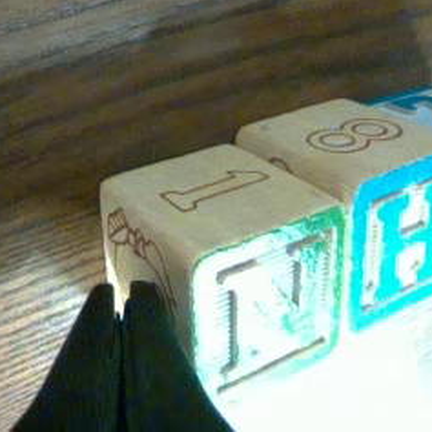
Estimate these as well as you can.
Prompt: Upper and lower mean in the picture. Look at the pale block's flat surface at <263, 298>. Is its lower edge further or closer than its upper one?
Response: further

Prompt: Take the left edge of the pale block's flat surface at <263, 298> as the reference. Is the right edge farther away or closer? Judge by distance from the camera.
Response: farther away

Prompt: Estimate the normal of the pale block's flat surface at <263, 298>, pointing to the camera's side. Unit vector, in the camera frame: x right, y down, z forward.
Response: (0.55, 0.38, -0.75)

